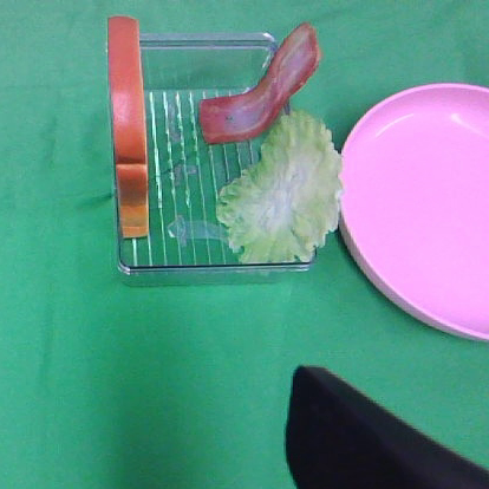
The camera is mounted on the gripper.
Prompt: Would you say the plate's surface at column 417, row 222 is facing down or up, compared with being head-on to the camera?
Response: up

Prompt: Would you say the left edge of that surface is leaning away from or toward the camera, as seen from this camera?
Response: toward

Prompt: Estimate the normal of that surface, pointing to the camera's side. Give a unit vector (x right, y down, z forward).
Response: [0.30, -0.38, -0.88]

